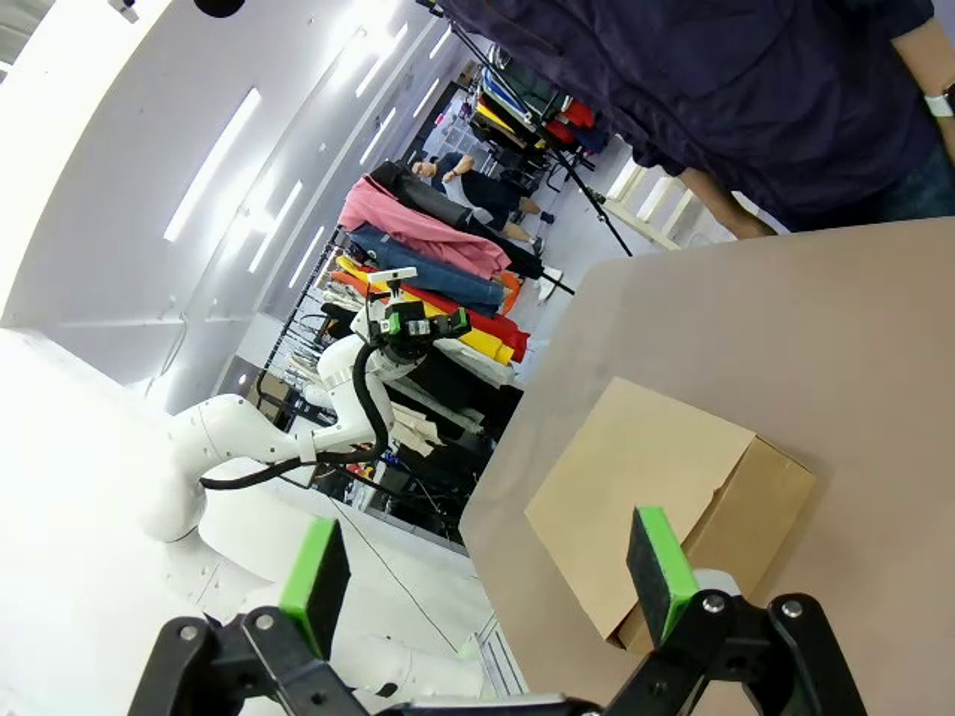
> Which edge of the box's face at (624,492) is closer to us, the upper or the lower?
Lower.
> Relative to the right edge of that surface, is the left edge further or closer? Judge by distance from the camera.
Further.
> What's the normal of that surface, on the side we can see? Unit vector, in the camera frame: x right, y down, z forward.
[-0.84, -0.50, -0.21]
